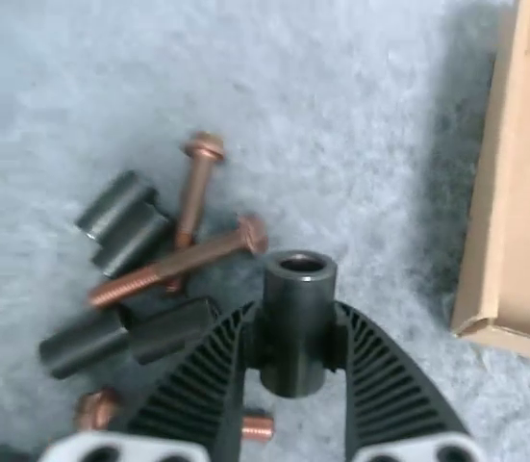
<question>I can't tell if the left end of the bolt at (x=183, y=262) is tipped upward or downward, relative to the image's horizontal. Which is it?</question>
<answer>down</answer>
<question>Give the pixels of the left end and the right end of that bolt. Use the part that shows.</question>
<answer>(x=88, y=301) and (x=266, y=228)</answer>
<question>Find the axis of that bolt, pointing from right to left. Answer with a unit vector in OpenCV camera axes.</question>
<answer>(-0.92, 0.38, -0.07)</answer>
